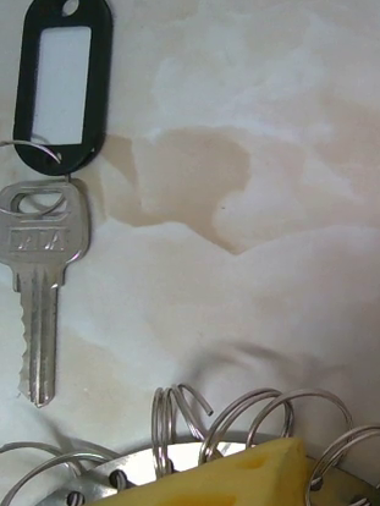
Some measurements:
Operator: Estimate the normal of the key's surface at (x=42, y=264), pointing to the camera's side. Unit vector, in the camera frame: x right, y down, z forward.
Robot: [-0.50, -0.10, -0.86]
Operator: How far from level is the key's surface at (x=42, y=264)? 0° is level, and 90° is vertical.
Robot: 3 degrees
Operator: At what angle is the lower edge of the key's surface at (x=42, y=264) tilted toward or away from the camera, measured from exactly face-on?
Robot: Toward by 6 degrees
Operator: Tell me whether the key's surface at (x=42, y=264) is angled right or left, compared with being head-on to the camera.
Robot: Left
